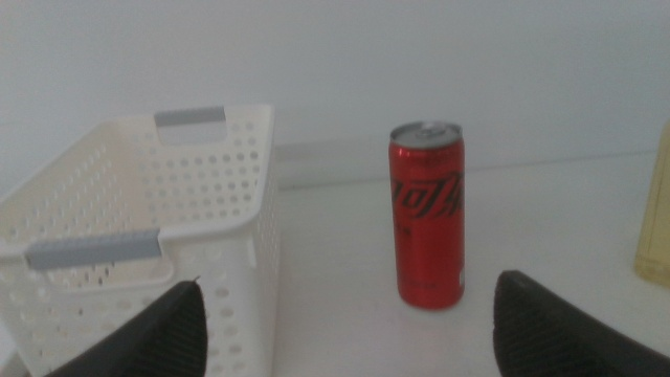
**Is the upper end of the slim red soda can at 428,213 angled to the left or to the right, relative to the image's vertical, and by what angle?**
left by 2 degrees

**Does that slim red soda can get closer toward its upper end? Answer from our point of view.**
yes

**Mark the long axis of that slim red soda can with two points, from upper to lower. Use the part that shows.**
425,121 and 431,308

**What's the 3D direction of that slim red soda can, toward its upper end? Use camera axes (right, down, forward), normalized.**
x=-0.13, y=-0.85, z=-0.51

